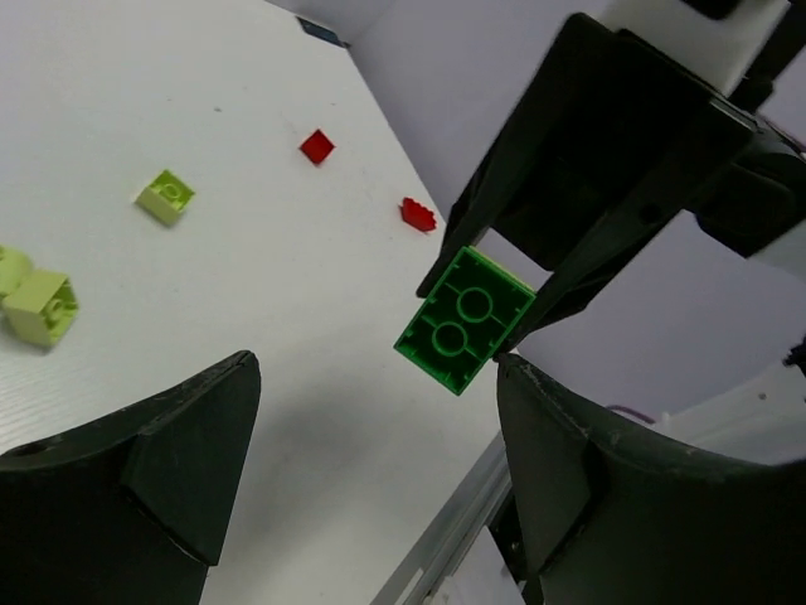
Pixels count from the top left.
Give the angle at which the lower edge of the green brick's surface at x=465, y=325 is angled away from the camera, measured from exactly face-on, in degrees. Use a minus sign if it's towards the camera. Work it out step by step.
Normal (right, down, forward): [-0.19, 0.08, -0.98]
Result: 7
